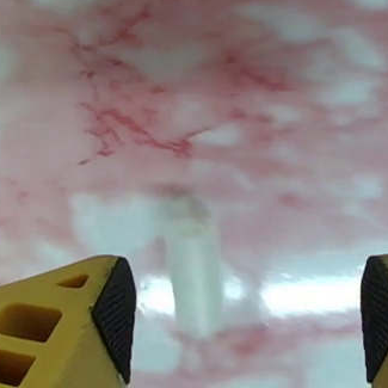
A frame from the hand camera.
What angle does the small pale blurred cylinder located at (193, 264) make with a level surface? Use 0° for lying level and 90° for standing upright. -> 0 deg
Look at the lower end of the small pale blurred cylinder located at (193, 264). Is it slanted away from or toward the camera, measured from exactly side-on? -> away from the camera
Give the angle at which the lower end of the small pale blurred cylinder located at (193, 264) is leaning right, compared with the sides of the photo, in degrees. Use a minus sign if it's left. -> 8
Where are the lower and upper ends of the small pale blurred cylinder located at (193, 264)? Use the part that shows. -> (204, 337) and (183, 189)
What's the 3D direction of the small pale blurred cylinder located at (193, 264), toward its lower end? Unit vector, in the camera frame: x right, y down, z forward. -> x=0.09, y=0.91, z=0.40
